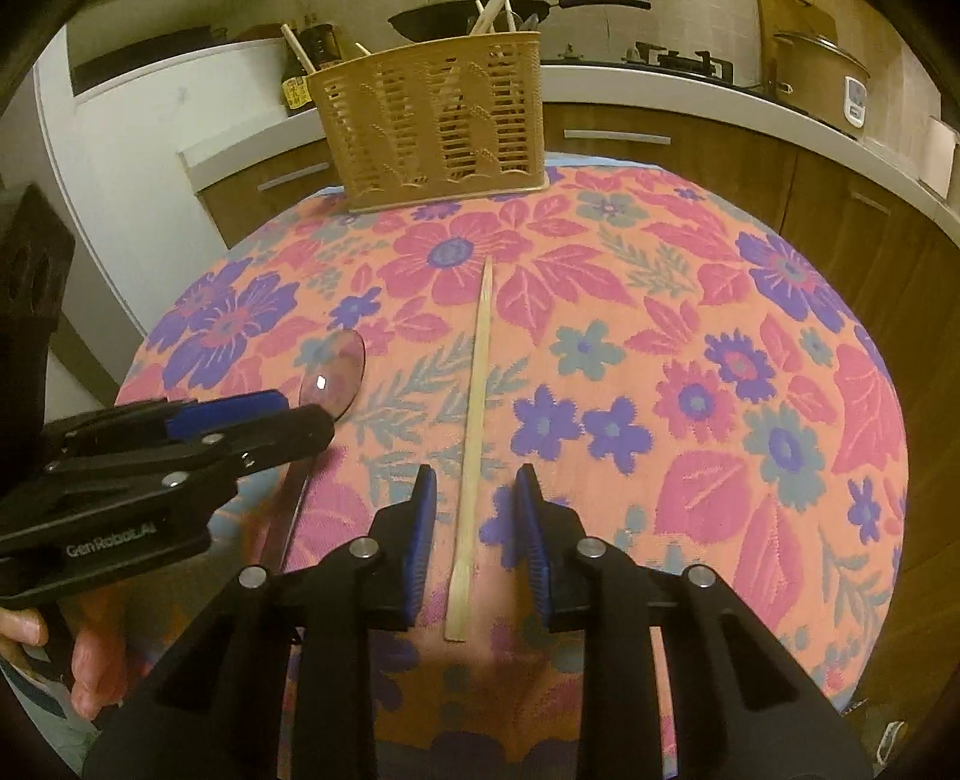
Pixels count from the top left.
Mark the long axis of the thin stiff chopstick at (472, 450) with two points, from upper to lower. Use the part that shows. (489, 256) and (456, 642)
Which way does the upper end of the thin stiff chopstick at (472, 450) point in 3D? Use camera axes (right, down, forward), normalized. x=0.07, y=-0.80, z=0.60
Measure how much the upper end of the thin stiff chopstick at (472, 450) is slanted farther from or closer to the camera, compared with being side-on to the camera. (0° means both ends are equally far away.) 37 deg farther
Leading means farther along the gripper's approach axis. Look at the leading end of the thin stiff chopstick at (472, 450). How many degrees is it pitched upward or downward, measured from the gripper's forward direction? 38 deg up
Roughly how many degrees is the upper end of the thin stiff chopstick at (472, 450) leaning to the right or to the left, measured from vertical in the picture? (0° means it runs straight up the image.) 5 deg right
